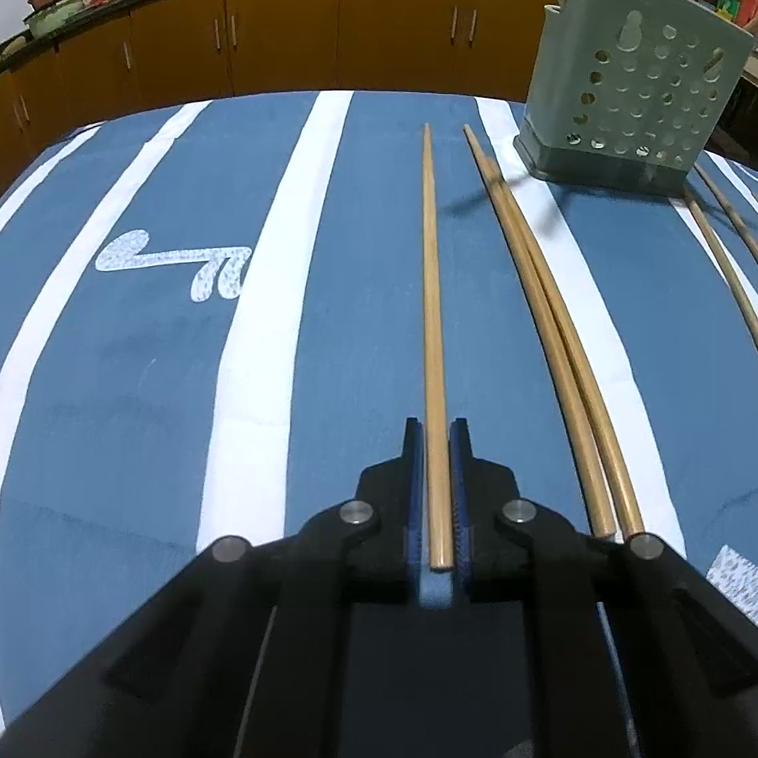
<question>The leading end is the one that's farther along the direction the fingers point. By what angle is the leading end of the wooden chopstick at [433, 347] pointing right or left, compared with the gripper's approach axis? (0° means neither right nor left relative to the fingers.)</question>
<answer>2 deg left</answer>
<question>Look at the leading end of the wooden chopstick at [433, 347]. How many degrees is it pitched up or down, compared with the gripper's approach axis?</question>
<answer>36 deg up</answer>
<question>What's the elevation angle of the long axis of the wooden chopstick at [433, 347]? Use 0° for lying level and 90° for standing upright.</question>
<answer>1 deg</answer>
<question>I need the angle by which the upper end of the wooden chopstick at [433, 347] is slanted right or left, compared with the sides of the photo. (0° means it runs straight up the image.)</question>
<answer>2 deg left</answer>
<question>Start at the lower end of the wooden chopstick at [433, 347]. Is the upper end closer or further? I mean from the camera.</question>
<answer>further</answer>
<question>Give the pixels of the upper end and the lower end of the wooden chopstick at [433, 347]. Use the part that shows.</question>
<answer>[426, 123] and [440, 570]</answer>
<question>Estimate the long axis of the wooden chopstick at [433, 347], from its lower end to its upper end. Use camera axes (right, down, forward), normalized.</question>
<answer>[0.05, -0.85, 0.53]</answer>
